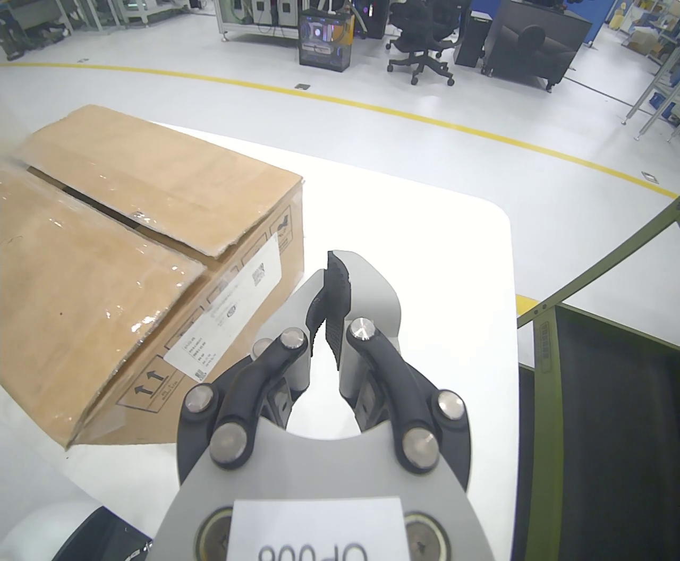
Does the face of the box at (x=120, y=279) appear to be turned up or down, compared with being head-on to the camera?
up
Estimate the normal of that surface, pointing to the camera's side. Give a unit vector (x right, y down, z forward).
x=0.05, y=-0.50, z=-0.87
